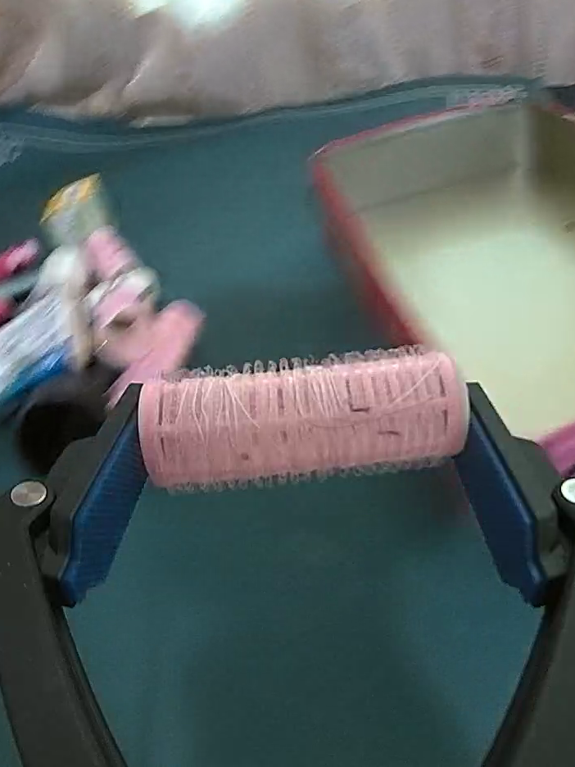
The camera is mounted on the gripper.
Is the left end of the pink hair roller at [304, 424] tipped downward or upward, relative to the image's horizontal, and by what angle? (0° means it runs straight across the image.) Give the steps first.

Ends: left [139, 439]; right [467, 398]
Result: 7° down

